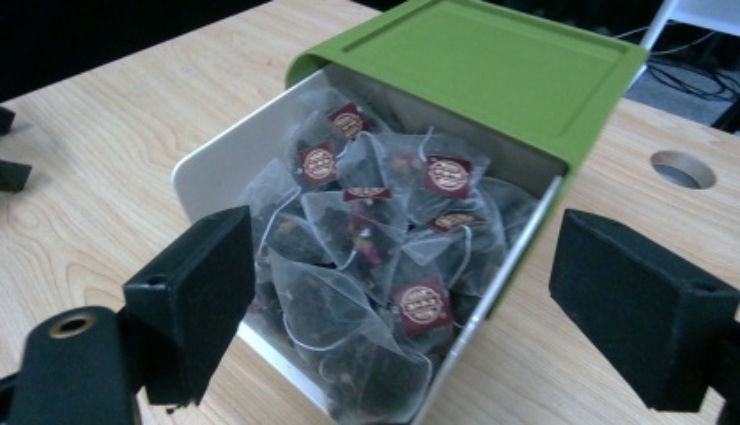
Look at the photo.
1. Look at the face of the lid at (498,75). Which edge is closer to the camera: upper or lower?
The lower edge
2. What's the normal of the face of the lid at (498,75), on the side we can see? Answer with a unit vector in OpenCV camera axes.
(0.02, -0.68, -0.73)
